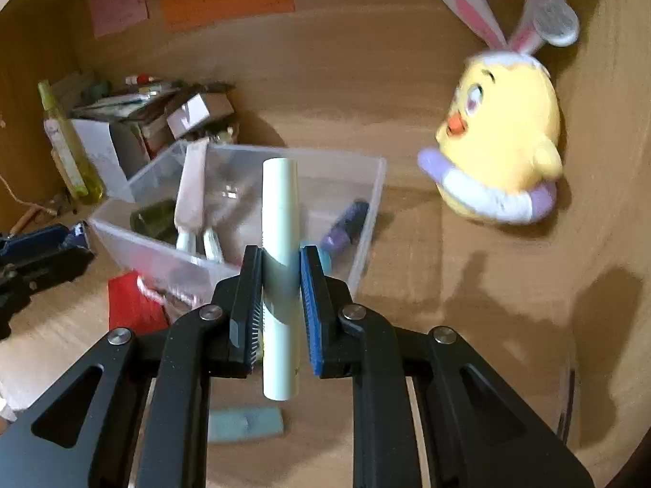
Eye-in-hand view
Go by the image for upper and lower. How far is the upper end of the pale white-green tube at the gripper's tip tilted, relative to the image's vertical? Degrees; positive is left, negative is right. 0
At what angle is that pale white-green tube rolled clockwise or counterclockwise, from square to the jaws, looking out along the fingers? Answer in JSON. {"direction": "none", "degrees": 0}
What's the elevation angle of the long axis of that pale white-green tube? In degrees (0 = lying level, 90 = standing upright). 41 degrees
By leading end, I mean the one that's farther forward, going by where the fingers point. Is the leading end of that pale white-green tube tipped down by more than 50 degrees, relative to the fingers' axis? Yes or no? No
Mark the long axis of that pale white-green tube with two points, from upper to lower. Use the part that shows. column 281, row 158 and column 281, row 400
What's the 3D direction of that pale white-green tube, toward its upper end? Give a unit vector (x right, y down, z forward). [-0.02, -1.00, 0.02]
